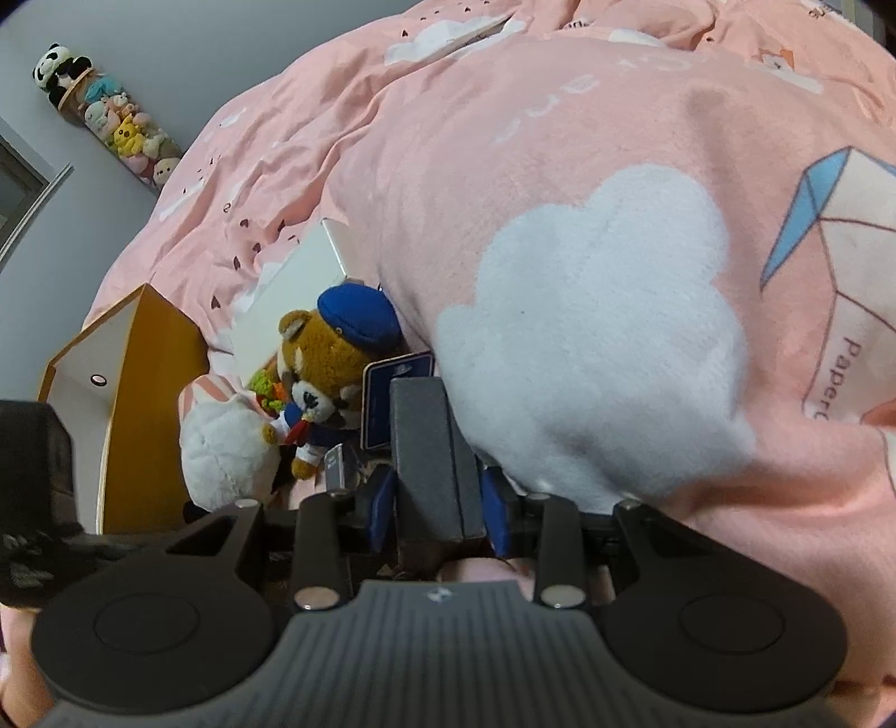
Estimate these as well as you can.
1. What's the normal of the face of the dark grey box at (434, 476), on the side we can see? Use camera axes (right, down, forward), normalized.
x=-0.09, y=-0.55, z=-0.83
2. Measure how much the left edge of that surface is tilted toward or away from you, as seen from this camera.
7° away.
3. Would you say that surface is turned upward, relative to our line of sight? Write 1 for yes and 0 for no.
1
